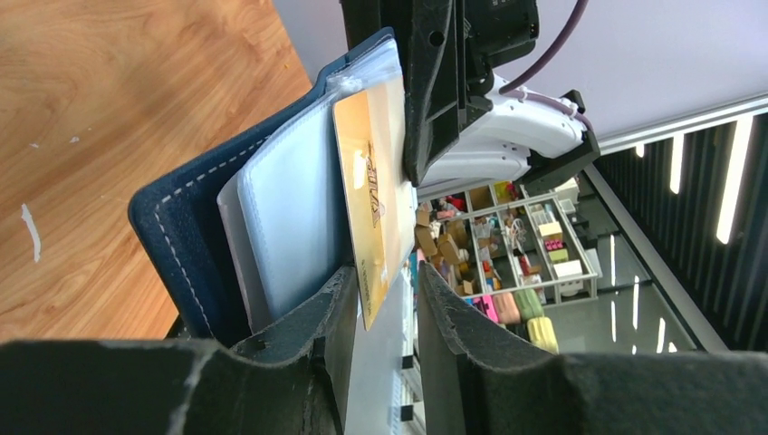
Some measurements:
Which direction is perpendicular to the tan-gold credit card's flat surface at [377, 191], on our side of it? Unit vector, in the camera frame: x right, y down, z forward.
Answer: (0.94, -0.02, -0.33)
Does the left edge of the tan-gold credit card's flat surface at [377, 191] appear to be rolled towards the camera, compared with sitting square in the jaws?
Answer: Yes
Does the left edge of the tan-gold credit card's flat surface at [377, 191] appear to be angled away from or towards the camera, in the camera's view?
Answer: Towards
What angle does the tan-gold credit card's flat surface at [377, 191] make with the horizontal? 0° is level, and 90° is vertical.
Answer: 14°
